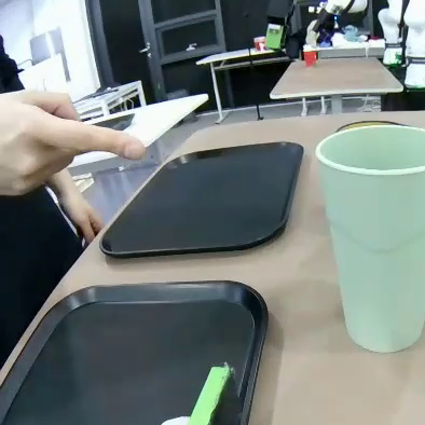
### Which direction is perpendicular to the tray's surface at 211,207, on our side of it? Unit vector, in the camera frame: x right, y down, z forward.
(-0.24, -0.86, -0.44)

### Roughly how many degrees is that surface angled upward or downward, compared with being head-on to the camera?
upward by 64°

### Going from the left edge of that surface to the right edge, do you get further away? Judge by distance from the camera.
no

